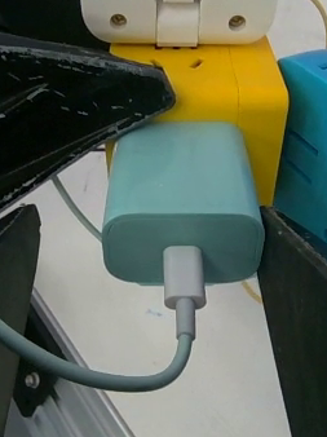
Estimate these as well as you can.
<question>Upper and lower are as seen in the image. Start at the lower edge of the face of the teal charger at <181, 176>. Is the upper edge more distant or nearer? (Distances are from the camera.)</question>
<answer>more distant</answer>
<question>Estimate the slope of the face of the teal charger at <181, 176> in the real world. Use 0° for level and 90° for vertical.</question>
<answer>50°</answer>
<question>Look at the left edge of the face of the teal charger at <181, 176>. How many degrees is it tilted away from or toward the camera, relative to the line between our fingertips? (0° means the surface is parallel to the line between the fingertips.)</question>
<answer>away from the camera by 2°</answer>
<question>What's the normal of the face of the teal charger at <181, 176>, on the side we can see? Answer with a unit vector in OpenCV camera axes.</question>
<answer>x=-0.02, y=-0.70, z=-0.72</answer>
